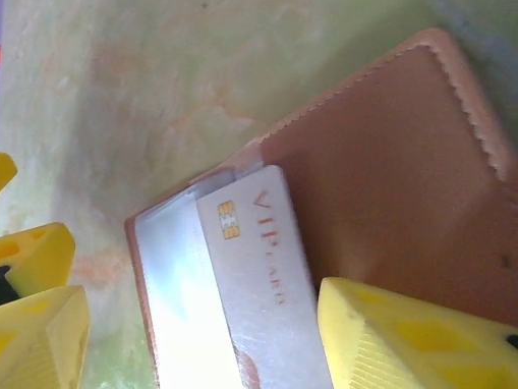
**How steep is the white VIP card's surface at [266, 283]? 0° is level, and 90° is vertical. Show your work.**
Normal (right, down, forward): x=-0.70, y=0.07, z=-0.71
Up: x=-0.71, y=0.05, z=-0.70
Result: 1 deg

